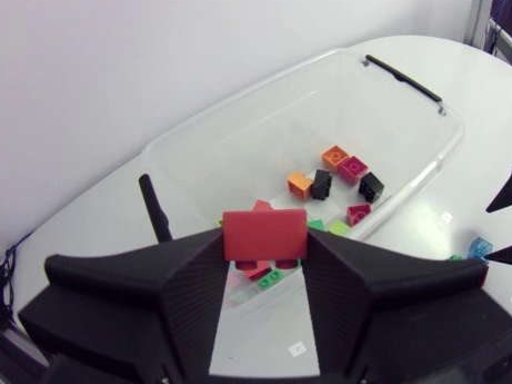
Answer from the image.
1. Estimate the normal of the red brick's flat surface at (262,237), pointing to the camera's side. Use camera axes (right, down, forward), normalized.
(-0.05, -0.04, -1.00)
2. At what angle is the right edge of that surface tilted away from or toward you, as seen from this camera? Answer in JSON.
{"direction": "toward", "degrees": 2}
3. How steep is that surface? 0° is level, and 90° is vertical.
30°
